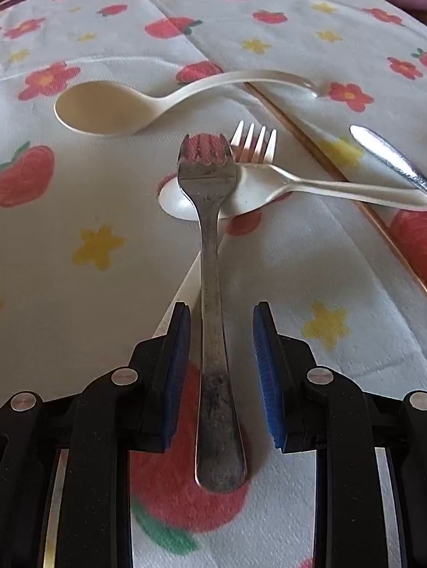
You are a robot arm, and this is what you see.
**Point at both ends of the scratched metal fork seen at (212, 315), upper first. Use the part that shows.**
(205, 135) and (221, 493)

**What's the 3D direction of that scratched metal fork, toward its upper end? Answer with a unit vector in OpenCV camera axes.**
(-0.04, -0.97, 0.26)

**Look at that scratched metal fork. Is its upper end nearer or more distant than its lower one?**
more distant

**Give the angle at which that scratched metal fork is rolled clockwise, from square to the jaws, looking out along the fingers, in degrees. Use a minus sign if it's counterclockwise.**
-4

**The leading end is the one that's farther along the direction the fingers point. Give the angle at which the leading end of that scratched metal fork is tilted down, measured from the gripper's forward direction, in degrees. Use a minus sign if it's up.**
-50

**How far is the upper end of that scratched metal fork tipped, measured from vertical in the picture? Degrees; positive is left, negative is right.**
3

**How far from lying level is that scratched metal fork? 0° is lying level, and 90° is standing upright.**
7 degrees

